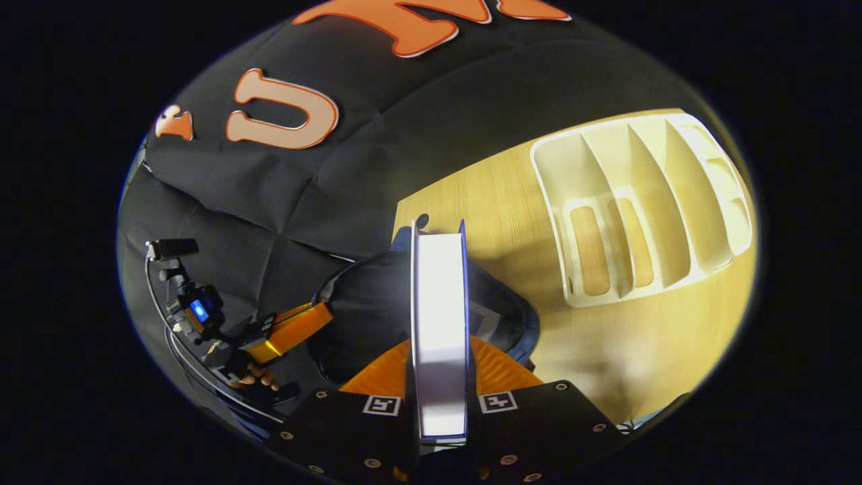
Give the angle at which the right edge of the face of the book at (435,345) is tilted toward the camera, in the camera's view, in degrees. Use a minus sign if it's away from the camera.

3

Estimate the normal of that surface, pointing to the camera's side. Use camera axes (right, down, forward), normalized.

[-0.06, -0.29, -0.96]

